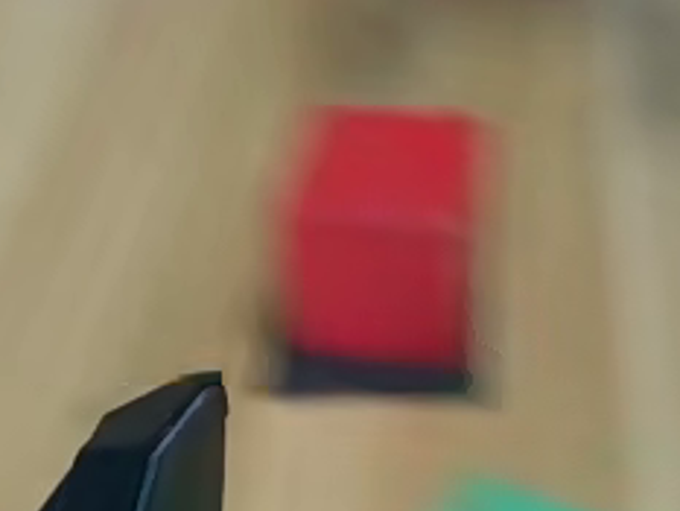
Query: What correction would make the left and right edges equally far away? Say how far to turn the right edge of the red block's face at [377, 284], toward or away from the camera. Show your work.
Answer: Normal (right, down, forward): x=-0.16, y=0.57, z=-0.81
Result: turn it 9 deg away from the camera
